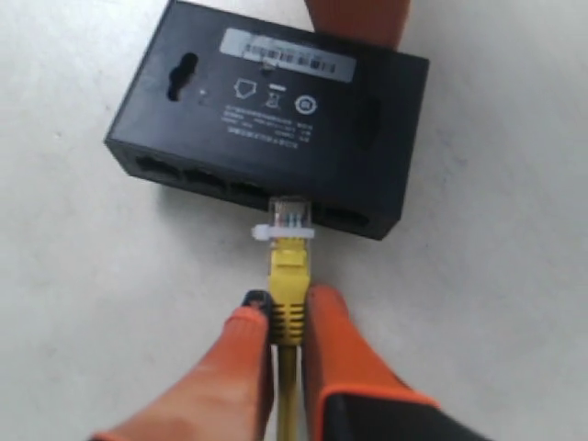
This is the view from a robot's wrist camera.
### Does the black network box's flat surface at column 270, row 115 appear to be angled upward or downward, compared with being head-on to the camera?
up

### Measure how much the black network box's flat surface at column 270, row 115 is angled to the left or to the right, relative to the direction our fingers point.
left by 2°

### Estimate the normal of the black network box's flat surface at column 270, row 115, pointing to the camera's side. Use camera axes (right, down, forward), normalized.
[-0.01, -0.13, -0.99]

